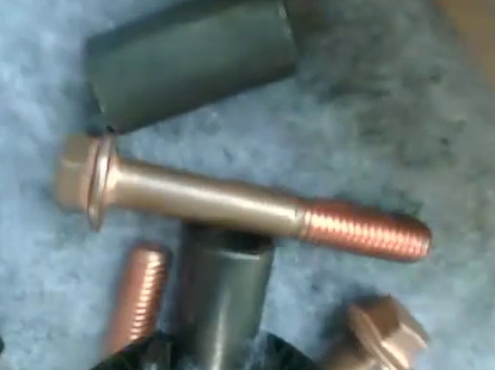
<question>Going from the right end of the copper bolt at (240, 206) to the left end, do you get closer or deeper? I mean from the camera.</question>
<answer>closer</answer>
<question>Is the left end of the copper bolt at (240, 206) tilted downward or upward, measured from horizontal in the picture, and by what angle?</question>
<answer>up by 11°</answer>
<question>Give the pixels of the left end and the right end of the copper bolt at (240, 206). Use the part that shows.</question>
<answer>(56, 170) and (430, 243)</answer>
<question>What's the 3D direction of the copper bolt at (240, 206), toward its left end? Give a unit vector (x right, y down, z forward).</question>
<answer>[-0.96, -0.20, -0.19]</answer>
